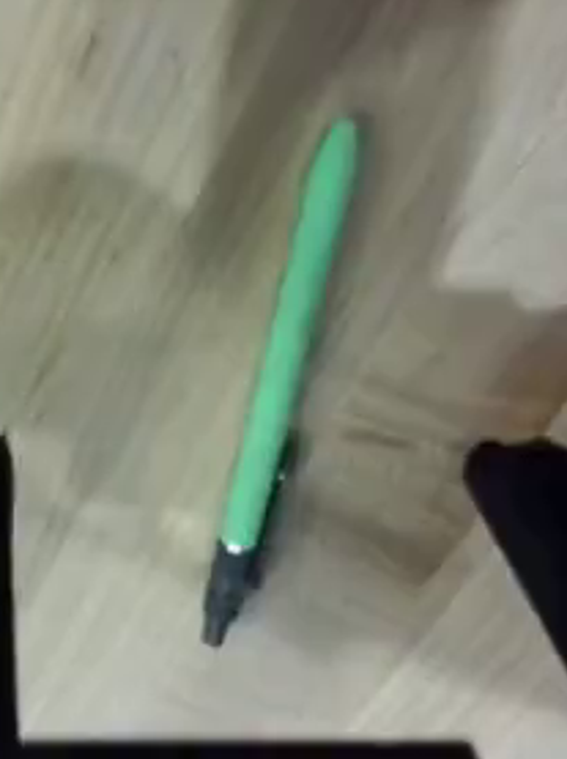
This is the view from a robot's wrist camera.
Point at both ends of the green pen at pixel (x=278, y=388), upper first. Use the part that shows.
(x=345, y=120) and (x=214, y=646)
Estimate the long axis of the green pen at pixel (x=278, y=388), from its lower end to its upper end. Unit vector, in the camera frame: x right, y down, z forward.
[0.22, -0.94, -0.27]
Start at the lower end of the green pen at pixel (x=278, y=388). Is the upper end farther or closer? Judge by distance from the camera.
Closer.
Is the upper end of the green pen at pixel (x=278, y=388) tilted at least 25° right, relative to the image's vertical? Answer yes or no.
No.
